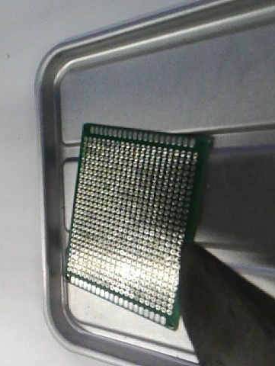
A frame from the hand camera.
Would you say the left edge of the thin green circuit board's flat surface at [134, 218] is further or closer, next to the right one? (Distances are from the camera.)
Further.
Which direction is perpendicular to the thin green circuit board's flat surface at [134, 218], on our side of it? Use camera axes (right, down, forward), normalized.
(-0.46, 0.05, -0.89)
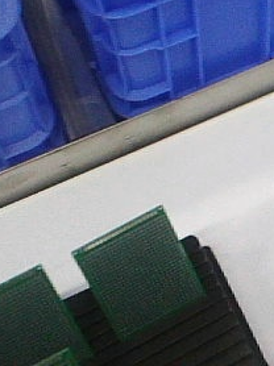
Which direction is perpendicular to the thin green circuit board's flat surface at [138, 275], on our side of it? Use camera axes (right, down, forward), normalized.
(0.23, 0.48, -0.85)
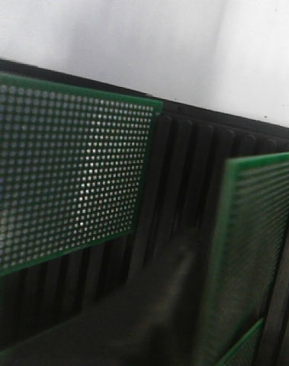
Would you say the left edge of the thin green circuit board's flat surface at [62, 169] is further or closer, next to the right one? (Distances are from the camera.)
Closer.
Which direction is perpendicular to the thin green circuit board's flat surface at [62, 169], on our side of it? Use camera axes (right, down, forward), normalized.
(0.78, 0.26, -0.57)
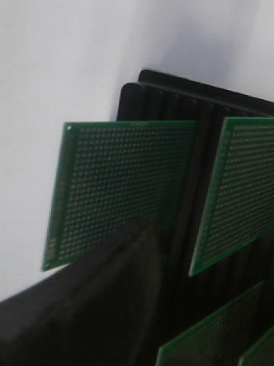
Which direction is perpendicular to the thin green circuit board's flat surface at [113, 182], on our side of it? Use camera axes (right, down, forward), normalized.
(0.67, 0.32, -0.67)
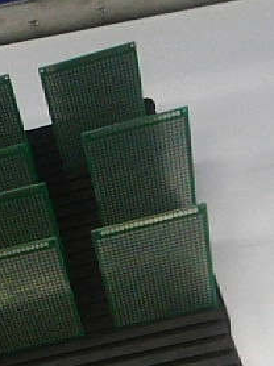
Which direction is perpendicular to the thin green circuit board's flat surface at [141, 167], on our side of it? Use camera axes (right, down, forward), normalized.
(0.23, 0.57, -0.79)
